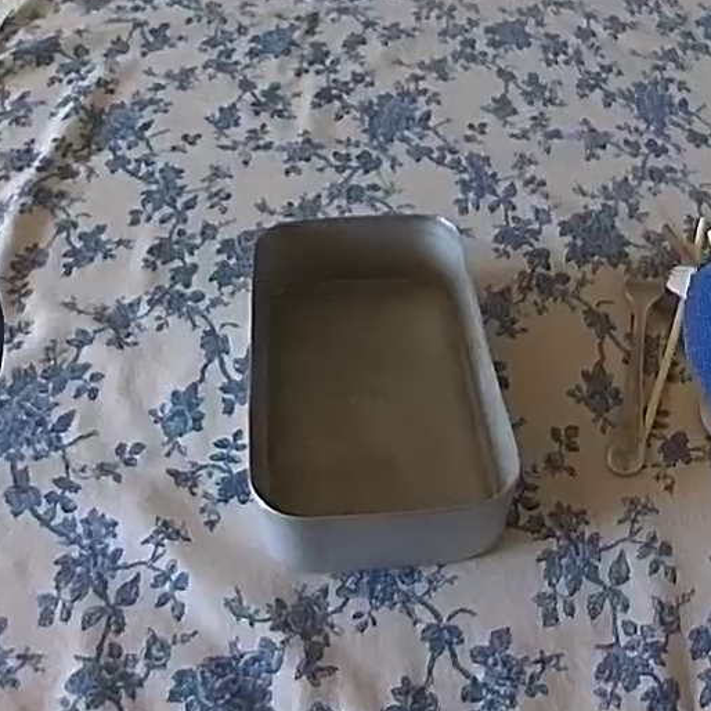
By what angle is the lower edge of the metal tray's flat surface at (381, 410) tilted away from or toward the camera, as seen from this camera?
Toward the camera by 37°

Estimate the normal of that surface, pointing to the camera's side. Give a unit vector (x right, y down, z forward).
(-0.01, -0.65, -0.76)

